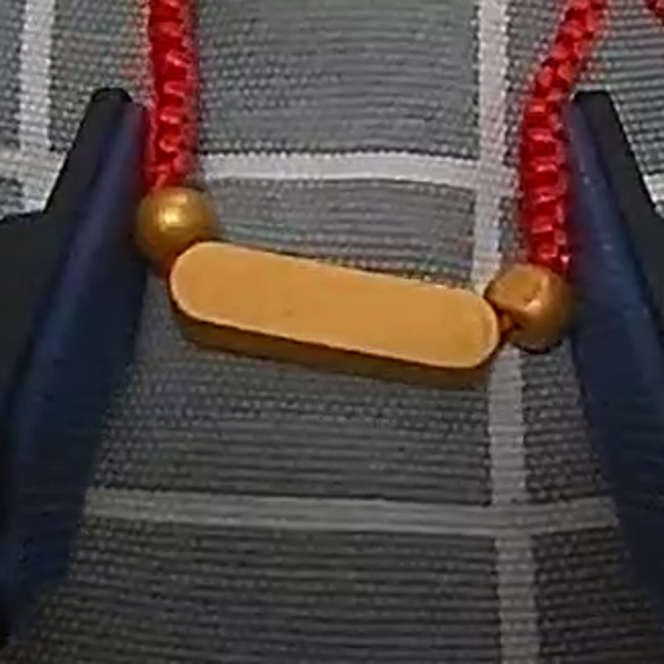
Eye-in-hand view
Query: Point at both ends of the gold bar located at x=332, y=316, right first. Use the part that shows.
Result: x=497, y=348 and x=167, y=279
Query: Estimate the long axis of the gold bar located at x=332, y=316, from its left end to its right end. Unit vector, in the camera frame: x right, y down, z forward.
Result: [0.98, 0.21, -0.06]
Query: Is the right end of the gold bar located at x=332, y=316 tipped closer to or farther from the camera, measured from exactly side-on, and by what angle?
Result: 3 degrees closer to the camera
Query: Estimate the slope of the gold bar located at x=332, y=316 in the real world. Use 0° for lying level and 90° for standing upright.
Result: 2 degrees
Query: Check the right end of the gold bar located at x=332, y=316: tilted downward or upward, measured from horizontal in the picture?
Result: Downward
